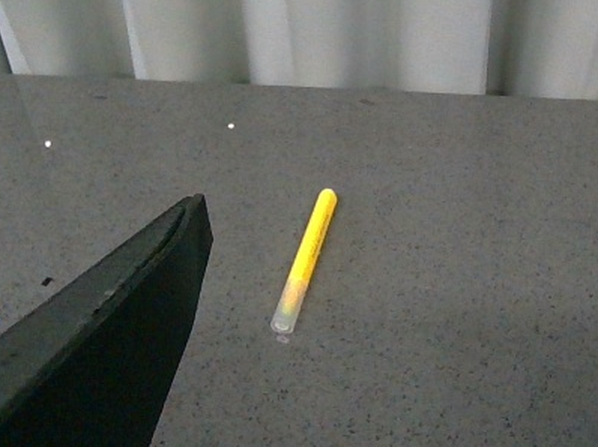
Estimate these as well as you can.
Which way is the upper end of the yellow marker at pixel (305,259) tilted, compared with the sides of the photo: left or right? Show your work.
Ends: upper (330,189); lower (279,333)
Result: right
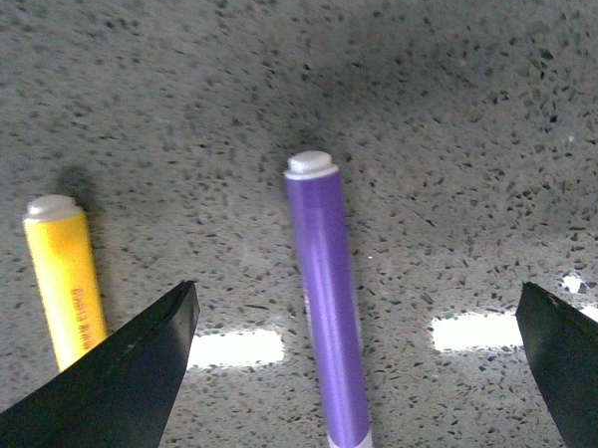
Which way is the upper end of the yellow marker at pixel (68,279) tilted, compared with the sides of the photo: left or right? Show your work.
Ends: upper (54,194); lower (82,364)
Result: left
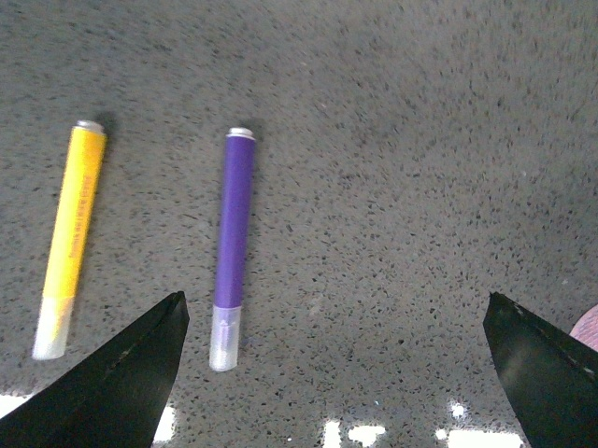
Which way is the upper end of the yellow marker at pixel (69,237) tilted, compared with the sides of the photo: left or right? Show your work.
Ends: upper (91,121); lower (47,359)
Result: right
